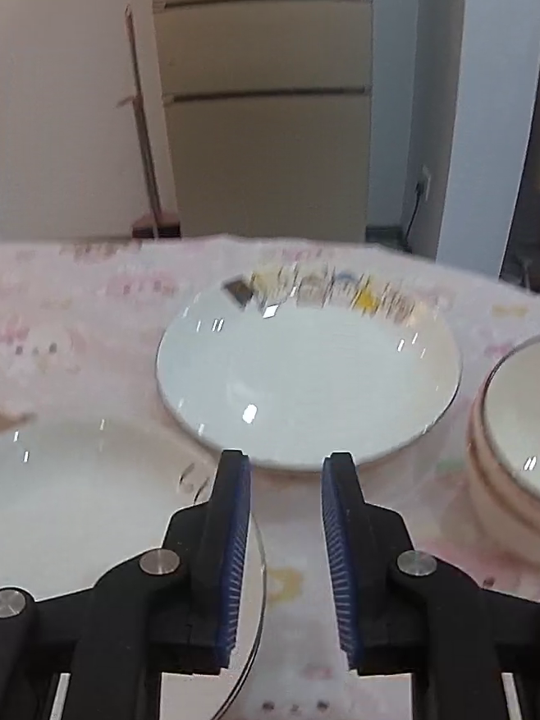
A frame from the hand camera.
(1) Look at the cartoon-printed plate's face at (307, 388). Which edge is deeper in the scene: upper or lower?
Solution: the upper edge
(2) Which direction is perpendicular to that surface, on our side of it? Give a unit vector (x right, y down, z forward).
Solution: x=-0.02, y=-0.74, z=-0.68
